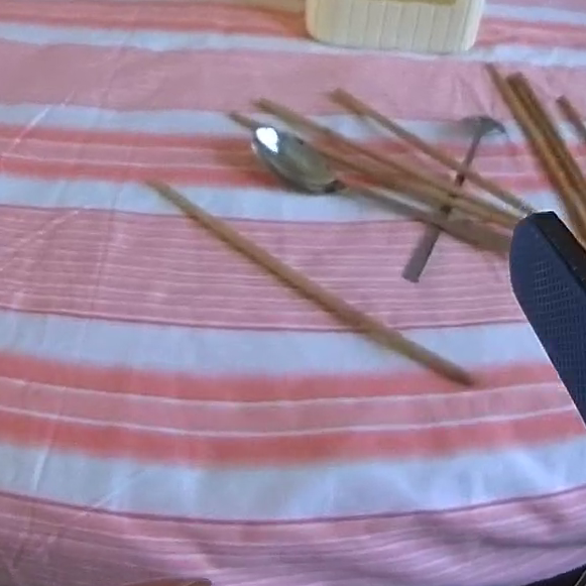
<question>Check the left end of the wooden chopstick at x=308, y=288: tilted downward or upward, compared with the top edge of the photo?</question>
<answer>Up</answer>
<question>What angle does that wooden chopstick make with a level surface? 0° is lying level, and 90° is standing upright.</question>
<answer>1°</answer>
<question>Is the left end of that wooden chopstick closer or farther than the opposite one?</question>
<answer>Farther</answer>
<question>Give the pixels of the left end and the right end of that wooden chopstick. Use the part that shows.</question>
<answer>x=149, y=180 and x=473, y=385</answer>
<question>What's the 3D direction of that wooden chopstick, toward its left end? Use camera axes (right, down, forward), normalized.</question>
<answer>[-0.79, -0.53, 0.30]</answer>
